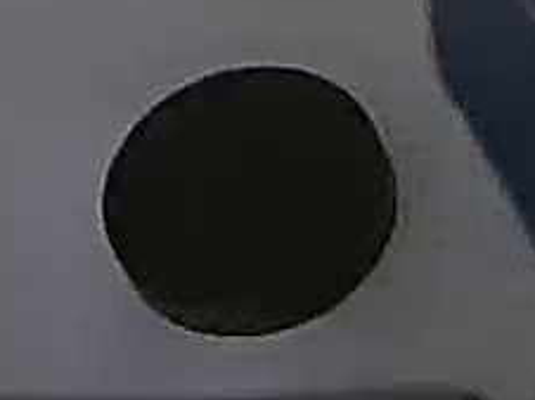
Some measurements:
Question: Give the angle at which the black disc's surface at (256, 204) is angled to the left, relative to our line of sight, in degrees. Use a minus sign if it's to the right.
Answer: 19

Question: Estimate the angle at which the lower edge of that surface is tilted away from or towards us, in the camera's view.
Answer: 20° towards

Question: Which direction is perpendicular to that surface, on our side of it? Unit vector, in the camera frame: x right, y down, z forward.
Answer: x=-0.30, y=-0.33, z=-0.90

